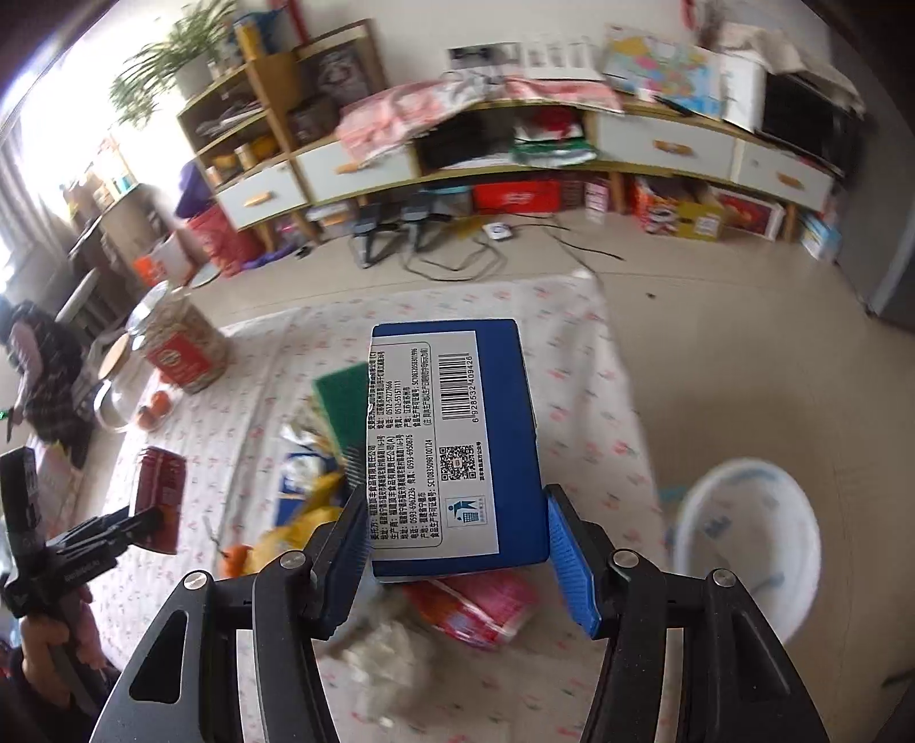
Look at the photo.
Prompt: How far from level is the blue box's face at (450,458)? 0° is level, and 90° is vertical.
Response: 16°.

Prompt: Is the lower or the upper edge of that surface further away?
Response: The upper edge.

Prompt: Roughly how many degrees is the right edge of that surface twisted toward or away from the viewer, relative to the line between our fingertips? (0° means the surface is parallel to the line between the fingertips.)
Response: Toward the viewer by 3°.

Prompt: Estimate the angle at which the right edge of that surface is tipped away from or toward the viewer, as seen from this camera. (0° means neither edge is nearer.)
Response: Toward the viewer by 4°.

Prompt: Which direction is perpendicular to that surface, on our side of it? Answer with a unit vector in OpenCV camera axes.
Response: x=-0.05, y=-0.38, z=-0.92

